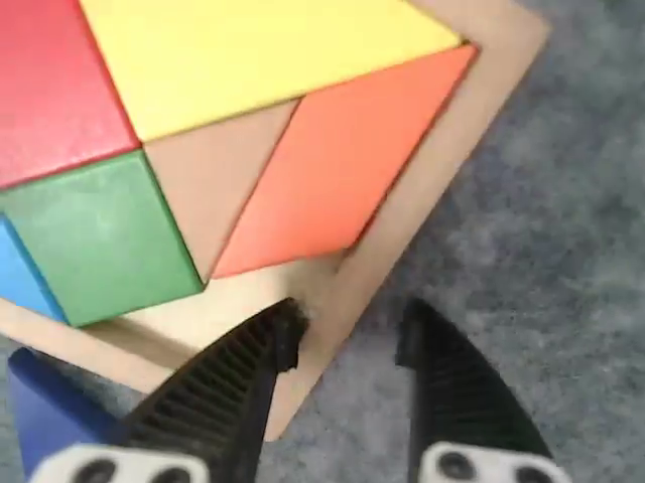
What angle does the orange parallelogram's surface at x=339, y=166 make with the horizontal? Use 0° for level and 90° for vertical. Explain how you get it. Normal (right, down, forward): [0.00, 0.38, -0.92]
Up: [-0.03, 0.34, -0.94]
Result: 3°
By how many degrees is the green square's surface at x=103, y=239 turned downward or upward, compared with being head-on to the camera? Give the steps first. Normal (right, down, forward): [0.00, 0.39, -0.92]
Result: 25° down
